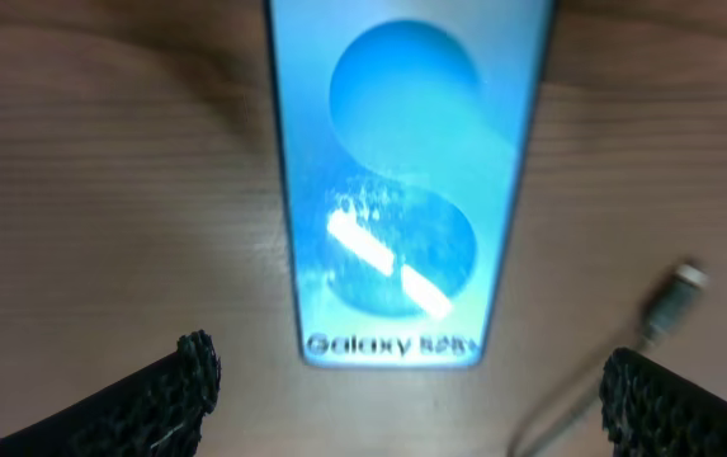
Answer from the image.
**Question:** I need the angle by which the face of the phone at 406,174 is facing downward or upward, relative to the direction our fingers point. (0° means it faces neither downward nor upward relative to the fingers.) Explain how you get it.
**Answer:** Normal (right, down, forward): (-0.04, 0.51, -0.86)
Fingers: (0.10, -0.44, 0.89)
Result: down by 5°

